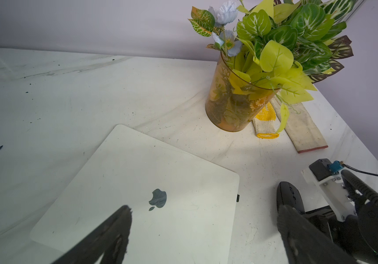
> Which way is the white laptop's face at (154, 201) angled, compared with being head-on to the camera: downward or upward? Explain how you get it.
Normal (right, down, forward): [0.15, -0.53, -0.84]
Result: up
